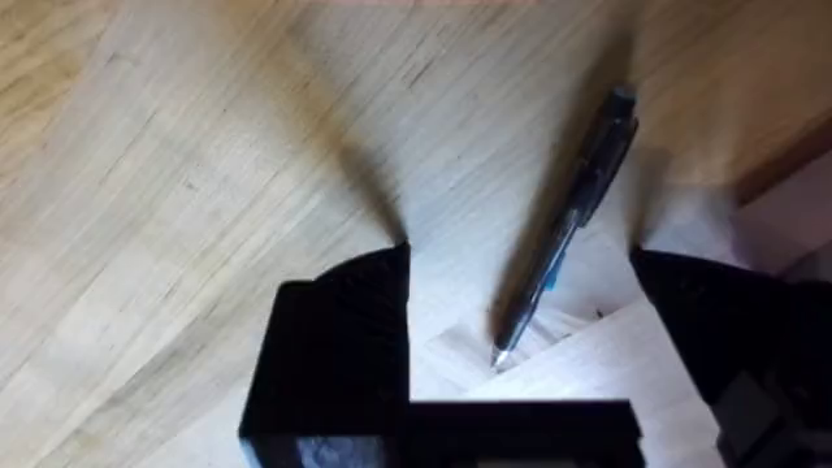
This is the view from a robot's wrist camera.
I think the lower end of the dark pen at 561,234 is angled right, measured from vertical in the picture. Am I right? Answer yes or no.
No.
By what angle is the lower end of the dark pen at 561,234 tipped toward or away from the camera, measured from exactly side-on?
30 degrees away.
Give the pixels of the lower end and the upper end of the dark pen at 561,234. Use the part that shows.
491,365 and 637,90
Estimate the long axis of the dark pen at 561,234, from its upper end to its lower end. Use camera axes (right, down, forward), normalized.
x=-0.25, y=0.79, z=0.56
